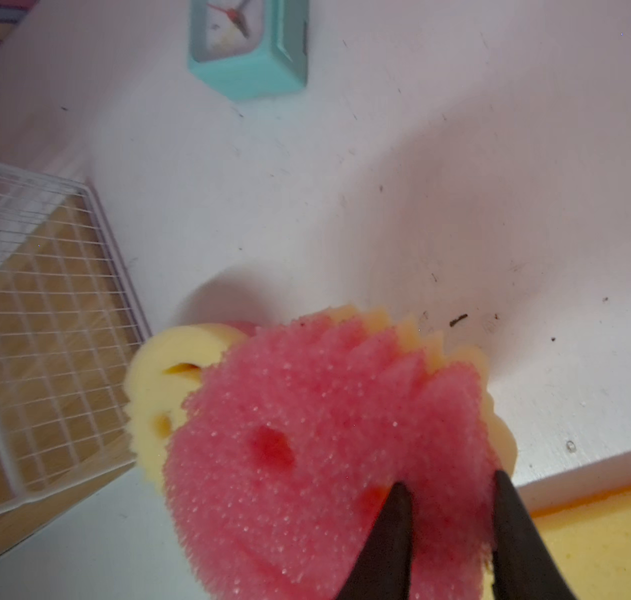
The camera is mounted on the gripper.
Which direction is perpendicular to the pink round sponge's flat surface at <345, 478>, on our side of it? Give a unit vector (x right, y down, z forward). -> x=-0.62, y=0.10, z=-0.78
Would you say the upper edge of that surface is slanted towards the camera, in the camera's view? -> Yep.
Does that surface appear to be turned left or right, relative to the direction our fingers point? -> Left.
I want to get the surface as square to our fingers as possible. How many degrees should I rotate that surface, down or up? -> Turn it 21 degrees down.
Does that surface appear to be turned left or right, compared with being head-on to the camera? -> Left.
